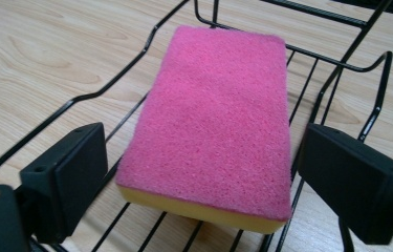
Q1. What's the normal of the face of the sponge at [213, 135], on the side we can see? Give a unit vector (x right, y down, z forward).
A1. [0.02, -0.54, -0.84]

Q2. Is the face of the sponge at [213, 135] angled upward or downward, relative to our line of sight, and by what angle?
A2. up by 30 deg

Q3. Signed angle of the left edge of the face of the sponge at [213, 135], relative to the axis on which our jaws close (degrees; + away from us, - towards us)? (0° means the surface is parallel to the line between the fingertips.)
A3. 2

